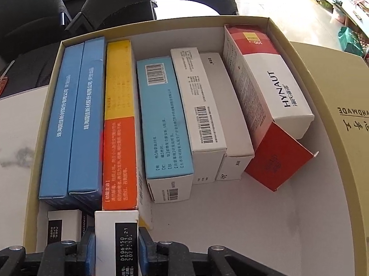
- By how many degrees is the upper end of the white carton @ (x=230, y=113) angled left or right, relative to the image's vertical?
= 15 degrees left
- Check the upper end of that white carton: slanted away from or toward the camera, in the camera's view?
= away
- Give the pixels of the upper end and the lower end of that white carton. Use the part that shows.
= (x=210, y=51) and (x=244, y=178)
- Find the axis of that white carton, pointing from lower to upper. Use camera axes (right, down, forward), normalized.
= [-0.11, -0.88, 0.47]
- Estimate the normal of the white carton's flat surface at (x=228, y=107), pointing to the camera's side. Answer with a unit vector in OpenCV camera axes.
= [0.07, -0.51, -0.86]
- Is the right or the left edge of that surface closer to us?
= left
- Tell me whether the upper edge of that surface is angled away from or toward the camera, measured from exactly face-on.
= away
